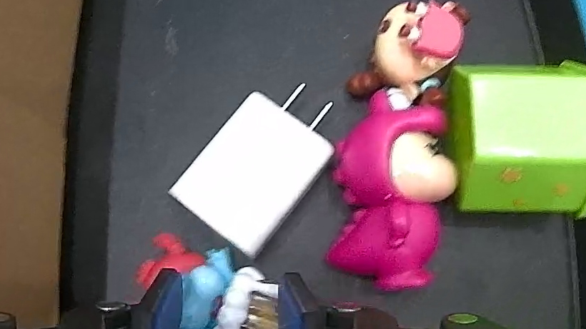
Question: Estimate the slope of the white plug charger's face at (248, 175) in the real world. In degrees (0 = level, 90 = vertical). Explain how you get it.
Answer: Normal (right, down, forward): x=0.04, y=-0.26, z=-0.97
Up: x=-0.01, y=-0.24, z=-0.97
Result: 3°

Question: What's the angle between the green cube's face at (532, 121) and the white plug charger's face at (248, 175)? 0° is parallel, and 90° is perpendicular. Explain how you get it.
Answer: Normal (right, down, forward): x=-0.12, y=-0.21, z=-0.97
Other normal: x=0.04, y=-0.26, z=-0.97
Result: 9°

